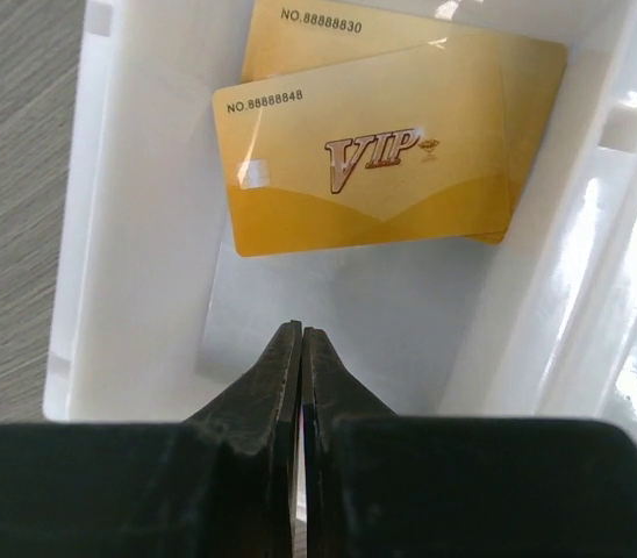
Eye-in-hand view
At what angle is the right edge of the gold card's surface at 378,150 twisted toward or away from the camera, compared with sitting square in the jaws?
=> 15° toward the camera
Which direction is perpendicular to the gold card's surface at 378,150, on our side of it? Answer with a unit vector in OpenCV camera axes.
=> (-0.25, 0.19, -0.95)
